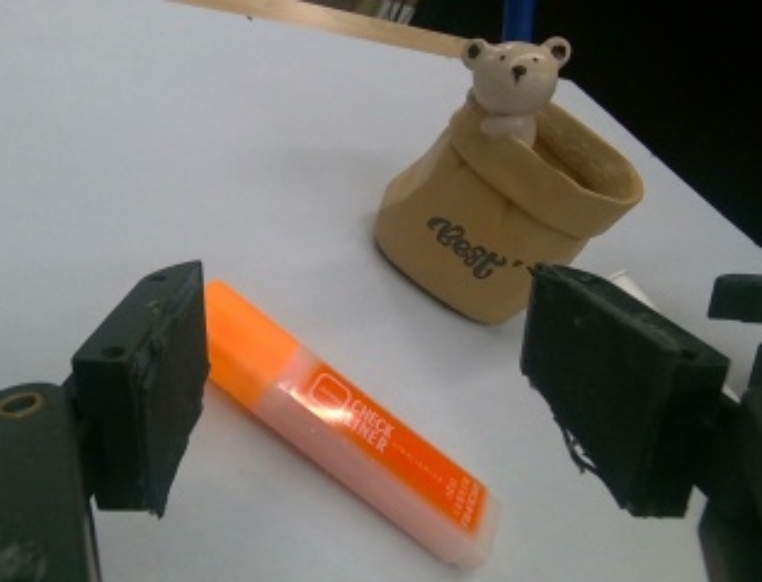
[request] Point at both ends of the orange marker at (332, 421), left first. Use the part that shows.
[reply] (189, 308) and (493, 547)
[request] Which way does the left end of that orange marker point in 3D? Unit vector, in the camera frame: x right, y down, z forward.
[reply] [-0.79, -0.61, -0.03]
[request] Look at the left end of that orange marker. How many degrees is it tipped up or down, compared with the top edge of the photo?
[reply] 38 degrees up
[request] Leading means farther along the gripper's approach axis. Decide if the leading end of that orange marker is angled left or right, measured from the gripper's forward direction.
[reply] left
